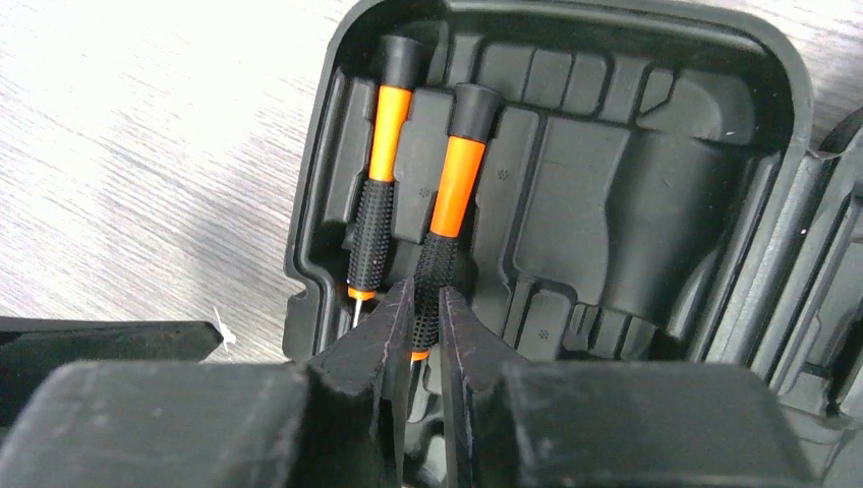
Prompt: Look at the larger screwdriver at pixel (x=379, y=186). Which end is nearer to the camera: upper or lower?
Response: upper

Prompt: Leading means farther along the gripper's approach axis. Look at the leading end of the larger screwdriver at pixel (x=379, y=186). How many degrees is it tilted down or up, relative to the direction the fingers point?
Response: 54° up

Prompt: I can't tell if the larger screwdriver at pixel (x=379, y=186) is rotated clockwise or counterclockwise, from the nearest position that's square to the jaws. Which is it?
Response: clockwise

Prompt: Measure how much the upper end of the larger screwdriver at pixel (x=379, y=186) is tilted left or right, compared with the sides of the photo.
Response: 9° right

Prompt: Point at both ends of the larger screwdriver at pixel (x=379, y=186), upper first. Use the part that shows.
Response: (x=404, y=36) and (x=356, y=327)

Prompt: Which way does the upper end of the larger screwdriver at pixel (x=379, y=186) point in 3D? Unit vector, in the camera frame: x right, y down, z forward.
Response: x=0.19, y=-0.95, z=-0.24

